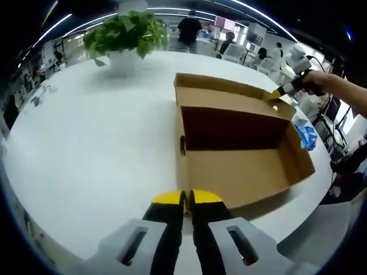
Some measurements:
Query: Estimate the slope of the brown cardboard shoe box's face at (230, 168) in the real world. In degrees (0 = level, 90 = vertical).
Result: 2°
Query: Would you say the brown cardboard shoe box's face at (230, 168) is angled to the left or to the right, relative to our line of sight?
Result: right
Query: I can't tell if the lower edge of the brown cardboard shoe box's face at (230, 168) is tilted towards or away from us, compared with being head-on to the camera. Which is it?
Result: towards
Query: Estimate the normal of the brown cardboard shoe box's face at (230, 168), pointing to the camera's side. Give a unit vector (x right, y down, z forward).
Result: x=0.10, y=-0.64, z=-0.76
